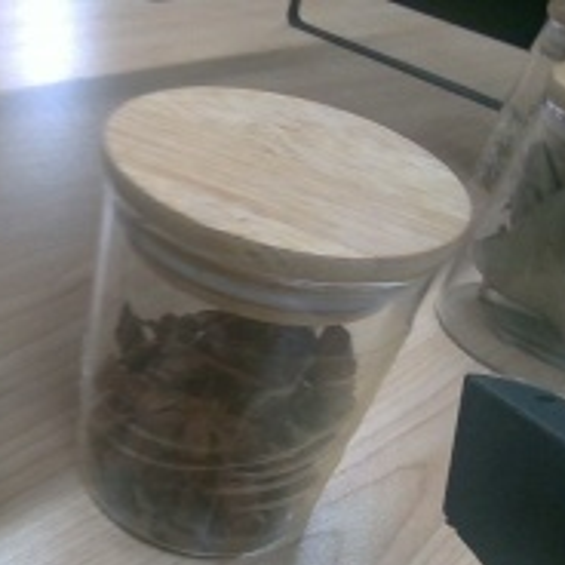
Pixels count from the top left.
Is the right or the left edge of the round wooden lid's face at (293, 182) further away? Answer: Right.
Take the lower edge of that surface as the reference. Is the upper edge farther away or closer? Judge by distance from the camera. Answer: Farther away.
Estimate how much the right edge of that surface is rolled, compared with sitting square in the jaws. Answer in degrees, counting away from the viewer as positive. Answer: 8
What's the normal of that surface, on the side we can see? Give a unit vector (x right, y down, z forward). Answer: x=0.26, y=-0.81, z=-0.53
